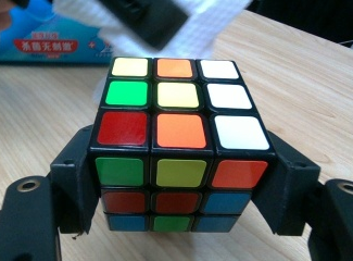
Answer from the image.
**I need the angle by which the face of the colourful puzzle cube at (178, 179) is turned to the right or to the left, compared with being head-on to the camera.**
to the right by 9°

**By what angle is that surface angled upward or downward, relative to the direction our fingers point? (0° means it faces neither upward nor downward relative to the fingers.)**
downward by 21°

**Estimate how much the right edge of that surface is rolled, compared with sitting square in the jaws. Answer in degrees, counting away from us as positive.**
0

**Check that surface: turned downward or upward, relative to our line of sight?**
downward

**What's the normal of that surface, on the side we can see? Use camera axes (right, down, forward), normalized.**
x=0.10, y=0.62, z=-0.78

